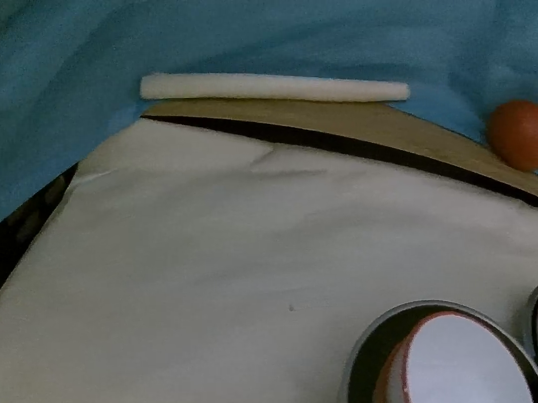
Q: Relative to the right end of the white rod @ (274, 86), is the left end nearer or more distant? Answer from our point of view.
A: Nearer
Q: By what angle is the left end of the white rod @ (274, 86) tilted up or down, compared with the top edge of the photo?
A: Up by 2 degrees
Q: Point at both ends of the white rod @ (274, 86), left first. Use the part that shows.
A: (140, 92) and (409, 101)
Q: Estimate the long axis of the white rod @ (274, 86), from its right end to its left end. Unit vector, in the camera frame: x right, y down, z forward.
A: x=-0.97, y=0.05, z=-0.25
